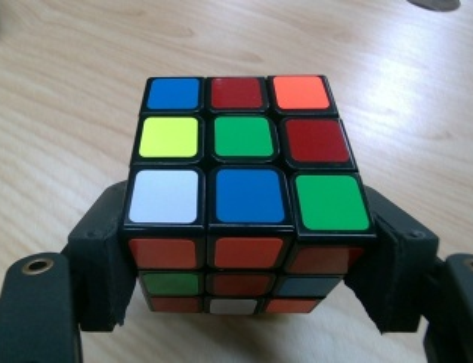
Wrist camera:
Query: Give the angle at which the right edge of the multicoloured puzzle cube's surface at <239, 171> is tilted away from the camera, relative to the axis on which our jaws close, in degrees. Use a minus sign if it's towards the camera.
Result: 0
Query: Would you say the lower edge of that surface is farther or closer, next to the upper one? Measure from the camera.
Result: closer
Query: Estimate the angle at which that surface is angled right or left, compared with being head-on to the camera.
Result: right by 6 degrees
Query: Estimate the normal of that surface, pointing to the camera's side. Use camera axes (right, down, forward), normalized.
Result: [0.08, -0.56, -0.83]
